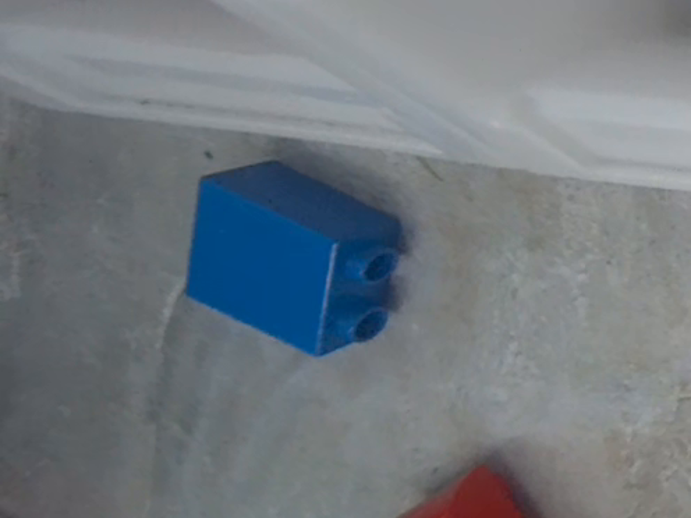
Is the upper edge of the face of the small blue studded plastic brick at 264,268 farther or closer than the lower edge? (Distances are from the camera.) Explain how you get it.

Normal (right, down, forward): x=-0.75, y=0.27, z=-0.60
Result: closer

